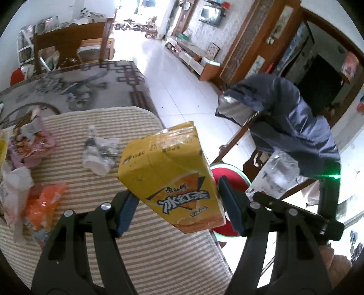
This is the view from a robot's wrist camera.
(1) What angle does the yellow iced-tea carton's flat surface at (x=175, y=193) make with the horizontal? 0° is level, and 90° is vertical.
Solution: 72°.
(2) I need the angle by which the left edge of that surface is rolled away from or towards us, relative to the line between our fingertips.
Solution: 2° towards.
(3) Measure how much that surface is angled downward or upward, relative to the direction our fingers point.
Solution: 19° down.
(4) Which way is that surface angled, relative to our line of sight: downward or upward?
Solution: Down.
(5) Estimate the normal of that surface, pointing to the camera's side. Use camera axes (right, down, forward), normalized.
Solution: x=0.05, y=0.59, z=-0.81
